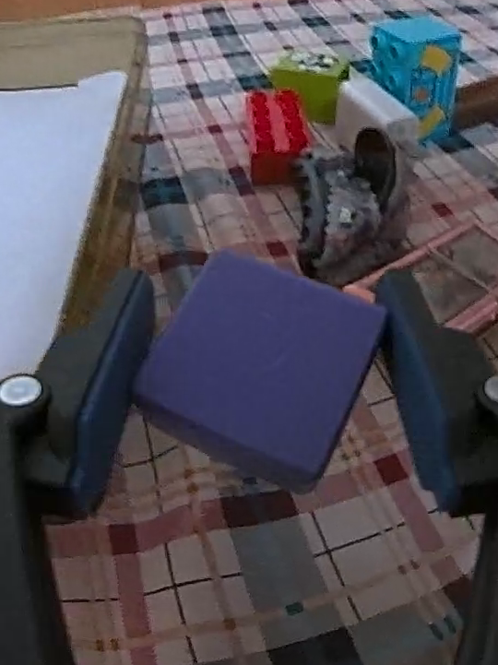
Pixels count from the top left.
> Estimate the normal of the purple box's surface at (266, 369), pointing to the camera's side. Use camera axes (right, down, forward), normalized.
(-0.04, -0.41, -0.91)
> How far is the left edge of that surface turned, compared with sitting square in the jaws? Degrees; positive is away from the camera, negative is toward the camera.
2
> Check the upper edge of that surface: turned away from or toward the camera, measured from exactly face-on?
away
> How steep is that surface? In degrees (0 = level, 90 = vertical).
16°
